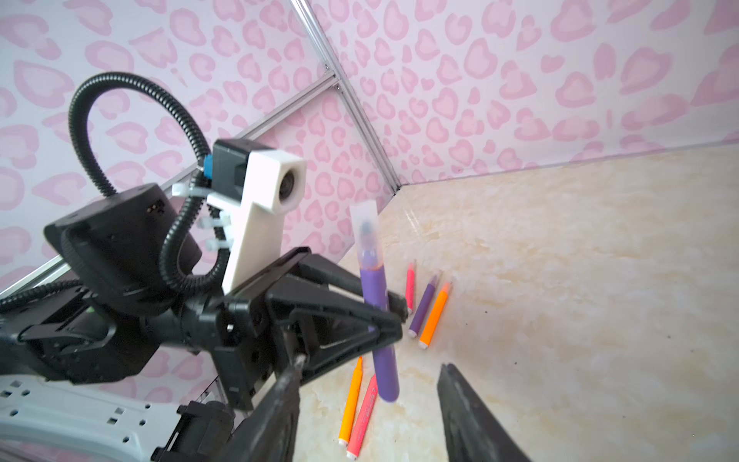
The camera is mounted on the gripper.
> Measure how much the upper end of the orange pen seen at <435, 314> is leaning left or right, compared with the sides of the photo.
22° right.
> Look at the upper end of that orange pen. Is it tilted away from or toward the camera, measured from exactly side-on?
Away from the camera.
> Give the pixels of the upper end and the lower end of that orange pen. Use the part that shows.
<449, 281> and <421, 348>
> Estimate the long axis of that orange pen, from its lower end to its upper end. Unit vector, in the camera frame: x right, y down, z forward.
[0.50, -0.66, 0.56]
